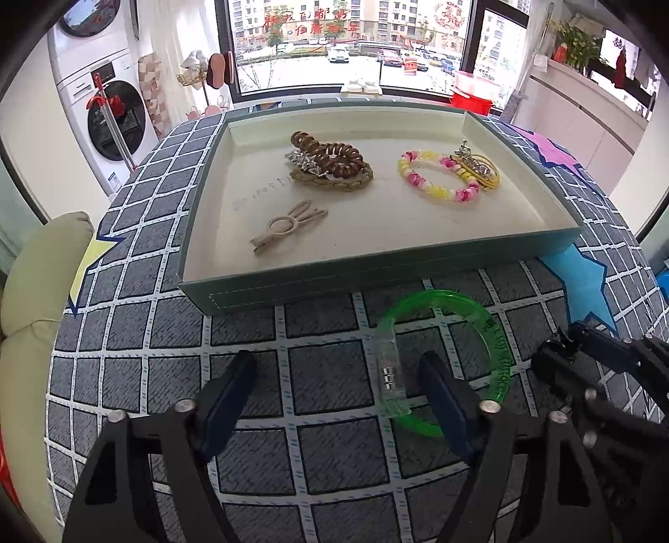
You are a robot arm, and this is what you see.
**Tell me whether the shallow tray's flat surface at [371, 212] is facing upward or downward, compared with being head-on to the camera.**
Up.

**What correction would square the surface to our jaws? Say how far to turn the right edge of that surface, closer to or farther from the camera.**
0°.

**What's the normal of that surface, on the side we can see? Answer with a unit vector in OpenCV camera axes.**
(0.00, -0.56, -0.83)

